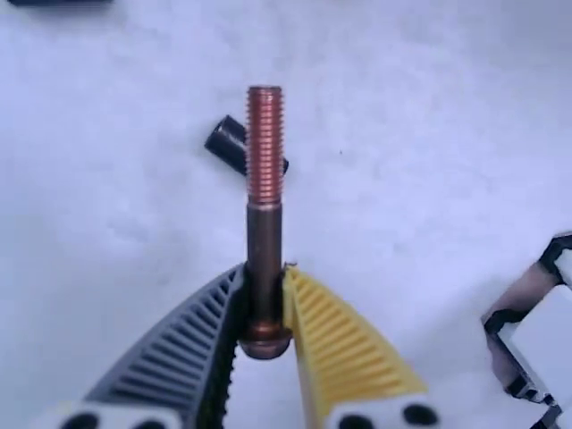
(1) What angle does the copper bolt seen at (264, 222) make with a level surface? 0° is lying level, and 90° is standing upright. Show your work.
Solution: Ends: upper (263, 86); lower (265, 358)
Axis, lower to upper (right, down, forward): [0.02, -0.93, -0.38]
Up: [0.07, 0.44, -0.89]
Result: 4°
